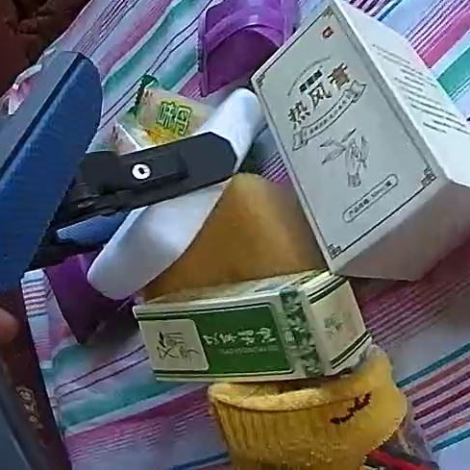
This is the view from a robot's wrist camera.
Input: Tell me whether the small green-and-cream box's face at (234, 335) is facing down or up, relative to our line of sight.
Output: Down
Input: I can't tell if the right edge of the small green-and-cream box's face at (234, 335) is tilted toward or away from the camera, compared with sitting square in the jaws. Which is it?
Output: Toward
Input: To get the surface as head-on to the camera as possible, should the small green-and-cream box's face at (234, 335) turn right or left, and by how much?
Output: Turn it 36 degrees right
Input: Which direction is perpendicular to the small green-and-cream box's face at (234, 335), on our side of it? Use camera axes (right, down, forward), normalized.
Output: x=-0.56, y=0.13, z=-0.82
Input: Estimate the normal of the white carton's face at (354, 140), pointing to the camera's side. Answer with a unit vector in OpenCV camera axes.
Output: x=-0.74, y=-0.15, z=-0.65
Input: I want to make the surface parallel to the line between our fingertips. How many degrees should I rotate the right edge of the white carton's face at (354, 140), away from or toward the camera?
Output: Turn it 42 degrees away from the camera
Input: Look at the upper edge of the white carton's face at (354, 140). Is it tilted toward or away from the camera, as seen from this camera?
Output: Away
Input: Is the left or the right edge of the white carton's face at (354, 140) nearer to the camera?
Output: Right
